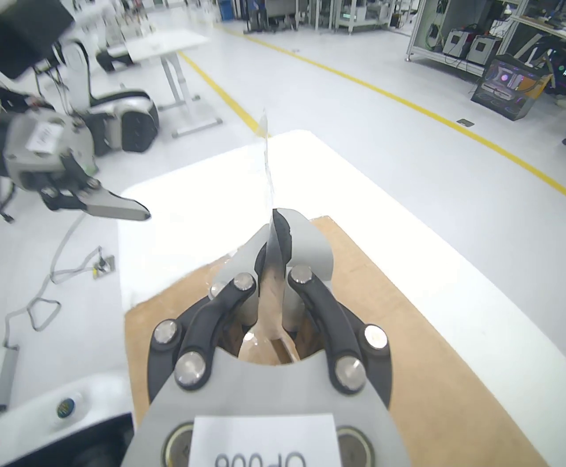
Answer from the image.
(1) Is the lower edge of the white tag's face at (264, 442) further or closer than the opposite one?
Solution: Closer
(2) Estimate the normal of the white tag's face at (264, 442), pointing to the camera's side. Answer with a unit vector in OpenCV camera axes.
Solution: x=0.04, y=-0.82, z=-0.57
